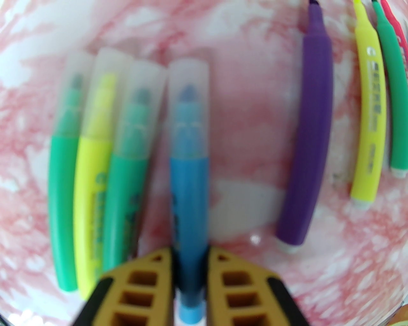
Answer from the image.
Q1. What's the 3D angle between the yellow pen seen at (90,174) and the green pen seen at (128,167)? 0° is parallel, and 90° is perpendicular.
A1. 0 degrees

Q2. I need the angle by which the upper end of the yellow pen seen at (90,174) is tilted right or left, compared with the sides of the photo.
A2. Right by 6 degrees

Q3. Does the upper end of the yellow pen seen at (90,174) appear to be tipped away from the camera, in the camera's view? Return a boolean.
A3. False

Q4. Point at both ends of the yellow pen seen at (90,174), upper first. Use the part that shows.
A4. (117,50) and (90,299)

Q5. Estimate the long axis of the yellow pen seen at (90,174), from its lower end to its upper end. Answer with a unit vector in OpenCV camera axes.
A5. (0.20, -0.98, -0.08)

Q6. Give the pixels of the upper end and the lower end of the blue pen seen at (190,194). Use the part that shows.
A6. (188,58) and (192,323)

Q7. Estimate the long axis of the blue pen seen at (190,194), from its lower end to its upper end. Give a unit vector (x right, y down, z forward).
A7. (-0.01, -0.99, -0.13)

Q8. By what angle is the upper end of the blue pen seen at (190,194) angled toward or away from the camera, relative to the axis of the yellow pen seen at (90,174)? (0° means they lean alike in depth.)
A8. Toward the camera by 2 degrees

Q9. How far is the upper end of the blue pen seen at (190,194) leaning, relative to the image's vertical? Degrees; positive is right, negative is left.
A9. -1

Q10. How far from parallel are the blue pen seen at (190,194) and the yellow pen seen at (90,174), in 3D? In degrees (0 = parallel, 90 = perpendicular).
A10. 12 degrees

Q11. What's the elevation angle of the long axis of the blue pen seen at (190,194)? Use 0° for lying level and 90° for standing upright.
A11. 3 degrees

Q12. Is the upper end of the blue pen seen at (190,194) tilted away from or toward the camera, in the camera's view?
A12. Toward the camera

